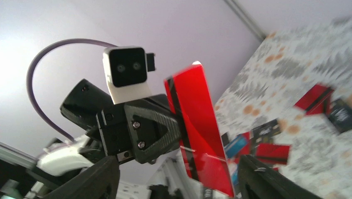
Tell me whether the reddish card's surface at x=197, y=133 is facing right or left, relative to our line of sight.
Left.
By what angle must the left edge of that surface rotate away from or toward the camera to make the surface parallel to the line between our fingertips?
Turn it 53° toward the camera.
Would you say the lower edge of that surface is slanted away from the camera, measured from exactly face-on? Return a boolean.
True
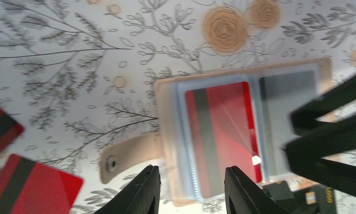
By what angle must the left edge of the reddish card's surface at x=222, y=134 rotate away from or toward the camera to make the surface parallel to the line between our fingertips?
Turn it 12° away from the camera.
